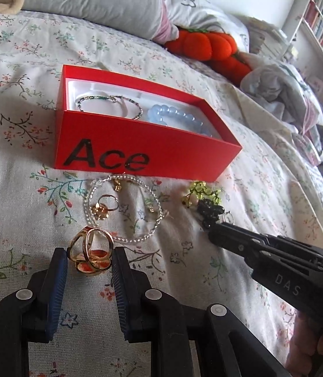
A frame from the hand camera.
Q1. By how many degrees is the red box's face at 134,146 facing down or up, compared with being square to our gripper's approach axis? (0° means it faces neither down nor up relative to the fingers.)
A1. down by 39 degrees

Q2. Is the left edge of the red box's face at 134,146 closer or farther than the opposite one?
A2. closer

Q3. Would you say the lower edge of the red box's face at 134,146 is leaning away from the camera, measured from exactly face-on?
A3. yes

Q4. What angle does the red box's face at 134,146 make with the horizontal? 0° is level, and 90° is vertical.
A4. 89 degrees

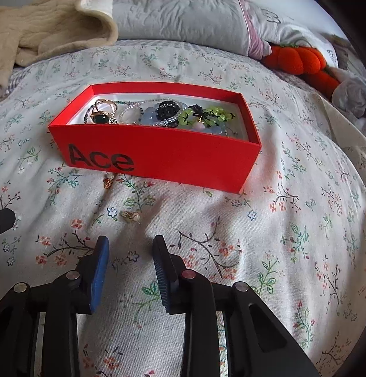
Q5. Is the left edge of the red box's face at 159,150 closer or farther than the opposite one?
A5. farther

